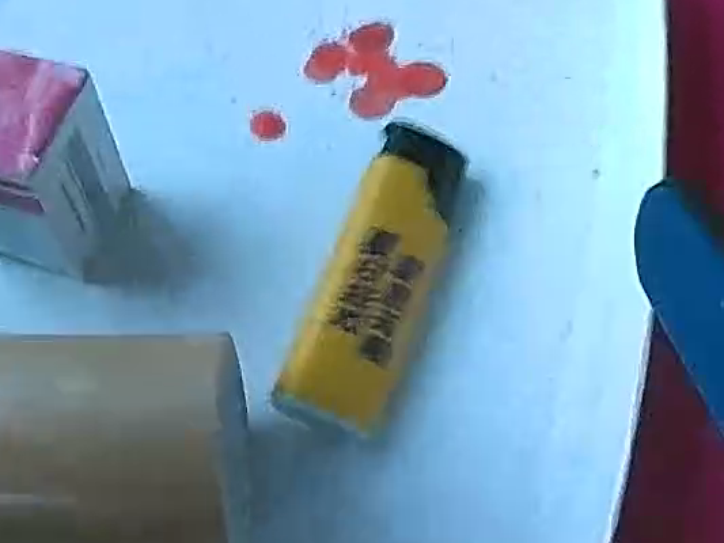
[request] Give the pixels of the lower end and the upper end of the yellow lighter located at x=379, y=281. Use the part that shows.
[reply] x=319, y=426 and x=435, y=133
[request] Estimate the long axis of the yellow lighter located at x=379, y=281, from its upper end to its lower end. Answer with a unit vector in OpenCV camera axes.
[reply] (-0.33, 0.84, -0.44)
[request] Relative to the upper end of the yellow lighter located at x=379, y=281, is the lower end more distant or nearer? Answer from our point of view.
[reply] nearer
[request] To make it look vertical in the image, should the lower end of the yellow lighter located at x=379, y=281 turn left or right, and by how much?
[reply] turn it right by 22 deg
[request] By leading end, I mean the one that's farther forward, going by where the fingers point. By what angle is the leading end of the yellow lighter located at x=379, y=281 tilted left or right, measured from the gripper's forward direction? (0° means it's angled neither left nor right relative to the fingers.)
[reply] right by 25 deg
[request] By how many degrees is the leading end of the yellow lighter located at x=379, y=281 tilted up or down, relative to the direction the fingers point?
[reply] up by 26 deg
